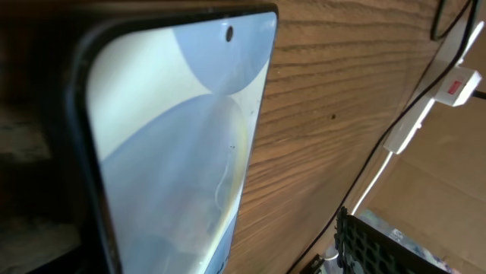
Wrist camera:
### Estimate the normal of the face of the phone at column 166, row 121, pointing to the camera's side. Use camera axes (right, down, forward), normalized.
x=0.75, y=0.42, z=-0.51

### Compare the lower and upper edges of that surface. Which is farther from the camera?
The lower edge

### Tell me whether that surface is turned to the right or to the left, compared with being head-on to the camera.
To the right

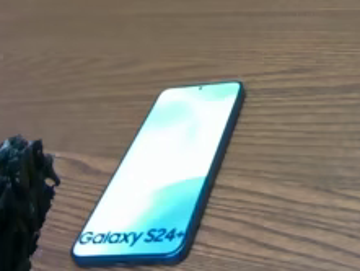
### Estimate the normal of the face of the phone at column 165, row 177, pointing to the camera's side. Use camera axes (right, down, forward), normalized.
x=-0.35, y=-0.73, z=-0.59

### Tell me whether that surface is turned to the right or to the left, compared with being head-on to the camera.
To the left

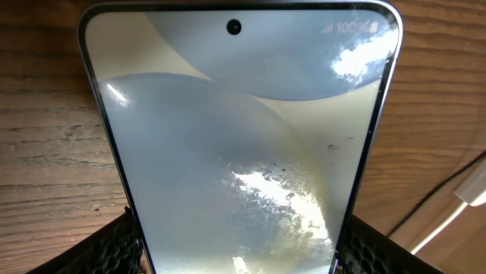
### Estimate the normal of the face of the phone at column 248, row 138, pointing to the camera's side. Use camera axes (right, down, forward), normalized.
x=-0.02, y=0.46, z=-0.89

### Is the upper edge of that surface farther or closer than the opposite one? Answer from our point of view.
Closer

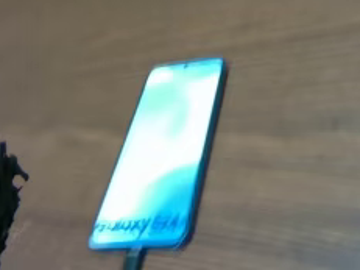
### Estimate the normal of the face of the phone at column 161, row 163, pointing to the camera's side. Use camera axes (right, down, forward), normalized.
x=-0.44, y=-0.56, z=-0.70

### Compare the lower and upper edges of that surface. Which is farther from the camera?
The upper edge

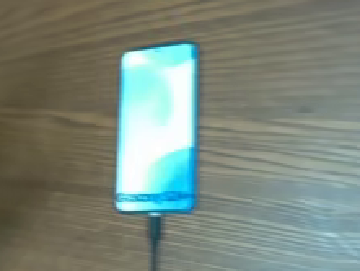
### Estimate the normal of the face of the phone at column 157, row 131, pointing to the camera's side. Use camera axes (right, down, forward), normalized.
x=-0.34, y=-0.26, z=-0.91

